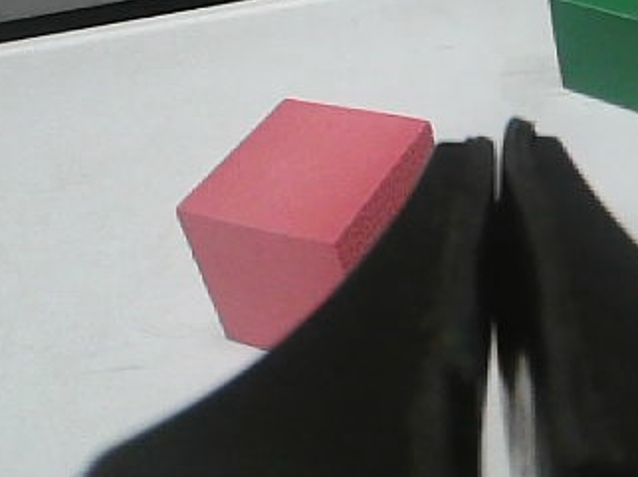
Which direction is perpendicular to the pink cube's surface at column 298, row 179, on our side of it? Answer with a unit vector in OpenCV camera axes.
[-0.26, -0.71, -0.66]
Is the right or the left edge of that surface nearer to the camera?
right
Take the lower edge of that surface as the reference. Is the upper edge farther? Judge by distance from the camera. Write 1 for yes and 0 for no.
1
